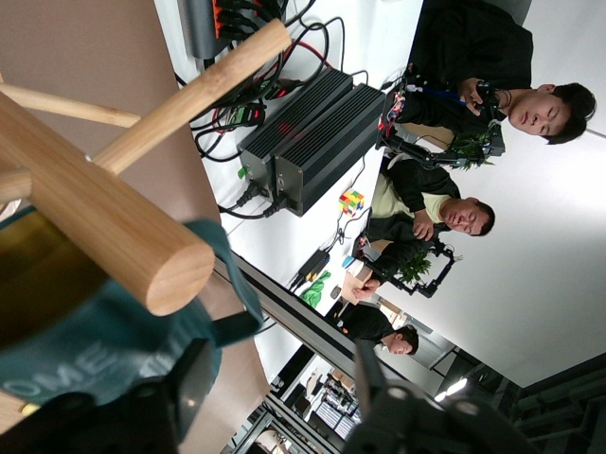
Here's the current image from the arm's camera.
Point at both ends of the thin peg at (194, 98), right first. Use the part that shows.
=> (287, 30) and (100, 168)
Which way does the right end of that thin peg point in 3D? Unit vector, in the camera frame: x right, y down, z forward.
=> (0.79, -0.61, 0.04)
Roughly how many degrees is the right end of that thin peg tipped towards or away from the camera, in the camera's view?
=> away by 1 degree
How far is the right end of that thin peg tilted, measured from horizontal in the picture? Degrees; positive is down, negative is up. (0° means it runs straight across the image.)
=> -36
